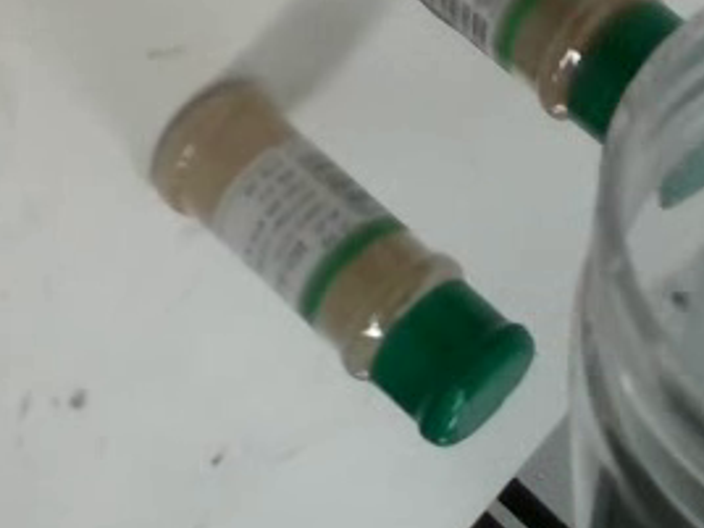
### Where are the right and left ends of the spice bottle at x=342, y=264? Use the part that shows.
x=496, y=408 and x=179, y=112

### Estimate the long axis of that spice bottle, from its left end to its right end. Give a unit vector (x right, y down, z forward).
(0.66, 0.62, -0.41)

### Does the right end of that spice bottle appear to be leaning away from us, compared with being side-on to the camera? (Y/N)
N

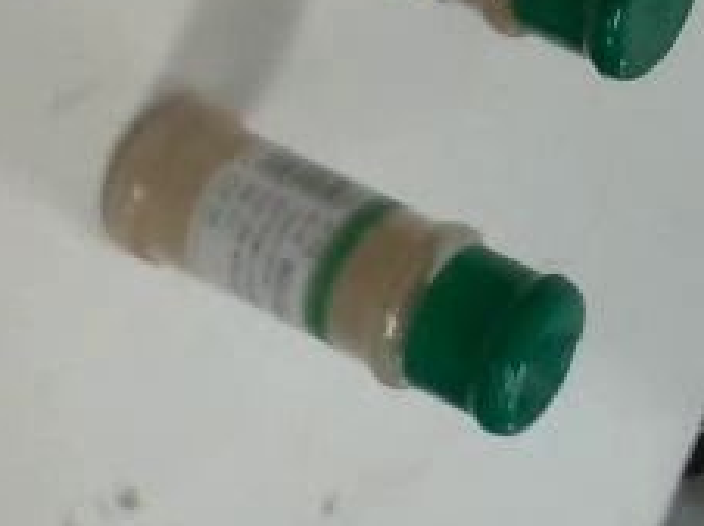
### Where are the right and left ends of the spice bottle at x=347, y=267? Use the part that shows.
x=560, y=385 and x=119, y=142

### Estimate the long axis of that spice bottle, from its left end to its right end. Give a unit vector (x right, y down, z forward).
(0.77, 0.44, -0.46)

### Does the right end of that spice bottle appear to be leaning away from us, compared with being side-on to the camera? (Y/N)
N

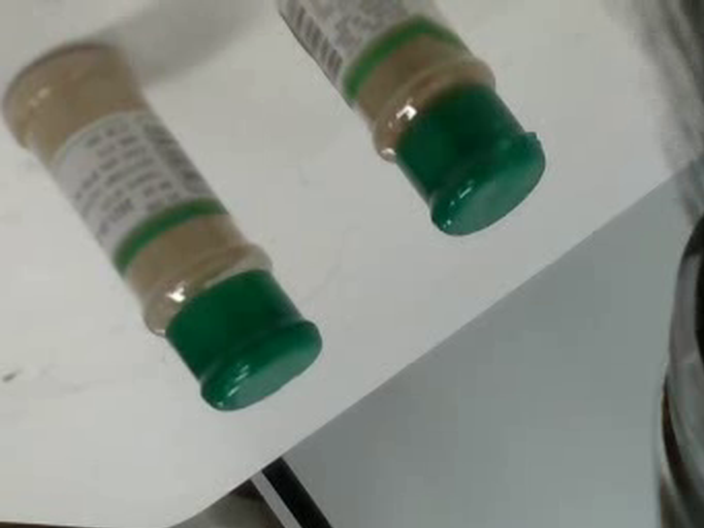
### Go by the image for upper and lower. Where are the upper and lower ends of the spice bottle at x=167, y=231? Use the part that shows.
x=47, y=57 and x=277, y=389

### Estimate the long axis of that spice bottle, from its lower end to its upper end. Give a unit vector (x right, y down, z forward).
(-0.53, -0.78, 0.33)

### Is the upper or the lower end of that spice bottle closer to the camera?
lower

